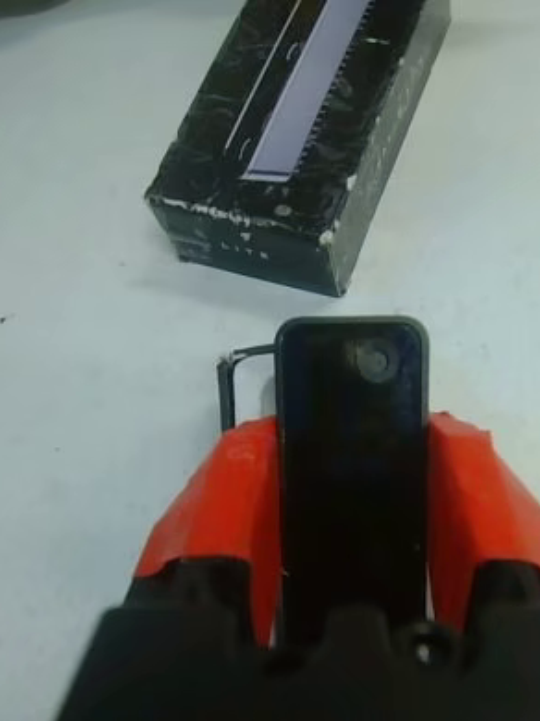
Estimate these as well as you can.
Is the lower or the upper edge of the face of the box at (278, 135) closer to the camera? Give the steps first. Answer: Normal (right, down, forward): (-0.23, -0.46, -0.86)
Result: The lower edge
